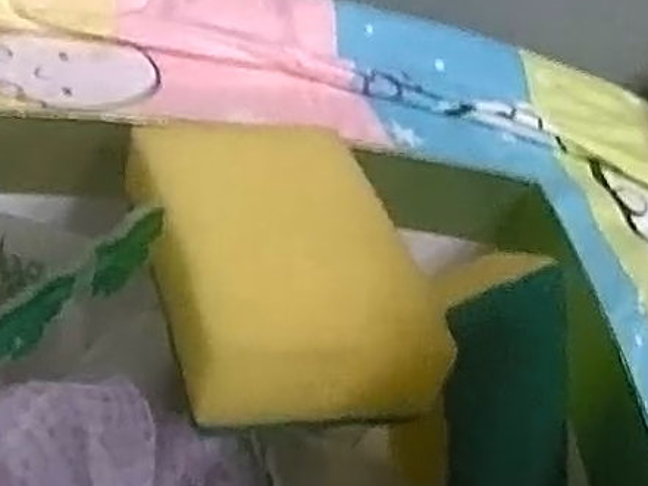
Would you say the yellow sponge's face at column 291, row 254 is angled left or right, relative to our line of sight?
right
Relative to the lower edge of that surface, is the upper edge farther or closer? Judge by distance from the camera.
farther
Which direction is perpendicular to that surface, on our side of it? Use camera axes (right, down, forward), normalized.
x=0.32, y=-0.73, z=-0.60
